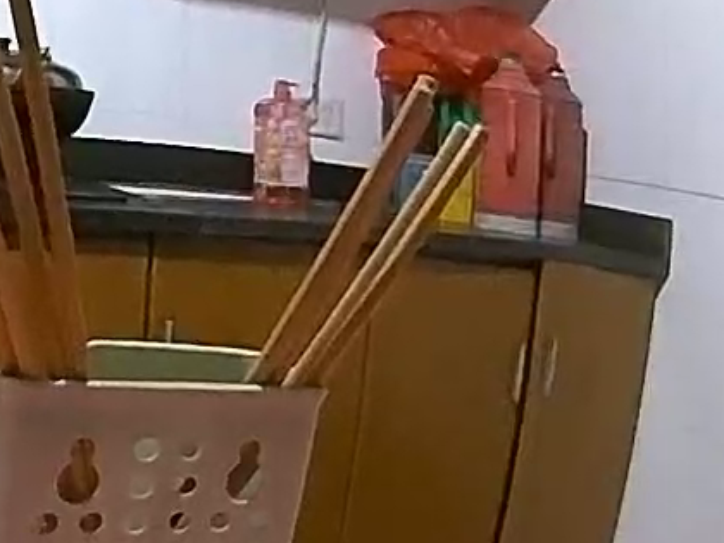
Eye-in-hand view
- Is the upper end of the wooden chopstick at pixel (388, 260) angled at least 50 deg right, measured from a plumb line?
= no
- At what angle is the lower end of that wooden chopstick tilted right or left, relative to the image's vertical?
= left by 35 deg
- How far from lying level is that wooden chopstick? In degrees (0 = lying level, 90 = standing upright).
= 60 deg
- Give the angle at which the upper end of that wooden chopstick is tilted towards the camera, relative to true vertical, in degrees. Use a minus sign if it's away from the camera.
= -7
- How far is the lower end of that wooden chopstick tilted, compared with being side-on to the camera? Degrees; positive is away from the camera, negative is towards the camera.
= -3
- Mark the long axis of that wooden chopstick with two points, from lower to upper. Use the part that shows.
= (291, 392) and (479, 125)
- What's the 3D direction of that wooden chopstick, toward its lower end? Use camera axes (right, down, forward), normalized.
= [-0.61, 0.79, -0.02]
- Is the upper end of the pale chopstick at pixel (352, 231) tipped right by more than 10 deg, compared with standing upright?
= yes
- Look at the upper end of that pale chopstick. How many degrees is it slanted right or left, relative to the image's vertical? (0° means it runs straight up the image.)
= right by 29 deg
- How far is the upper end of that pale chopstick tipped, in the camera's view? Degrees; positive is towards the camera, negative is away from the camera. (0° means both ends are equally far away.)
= 2
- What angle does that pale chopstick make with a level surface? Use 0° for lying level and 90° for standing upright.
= 66 deg
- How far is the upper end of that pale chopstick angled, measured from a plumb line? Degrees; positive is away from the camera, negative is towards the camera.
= 1
